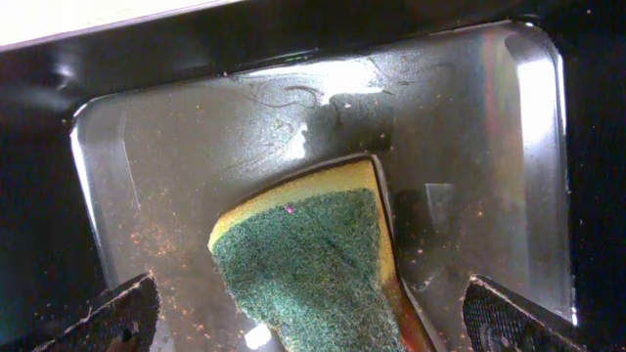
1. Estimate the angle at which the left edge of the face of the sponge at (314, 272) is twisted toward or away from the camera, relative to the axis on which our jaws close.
away by 6 deg
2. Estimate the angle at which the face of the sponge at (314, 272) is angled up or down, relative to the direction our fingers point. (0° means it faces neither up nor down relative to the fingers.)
up by 19 deg
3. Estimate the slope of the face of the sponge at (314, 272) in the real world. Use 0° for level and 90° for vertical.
3 deg
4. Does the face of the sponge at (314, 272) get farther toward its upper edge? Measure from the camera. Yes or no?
no
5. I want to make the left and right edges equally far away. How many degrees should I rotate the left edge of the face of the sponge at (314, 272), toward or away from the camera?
turn it toward the camera by 6 deg
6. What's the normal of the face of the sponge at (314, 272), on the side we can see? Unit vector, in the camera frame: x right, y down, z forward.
[-0.10, 0.10, -0.99]
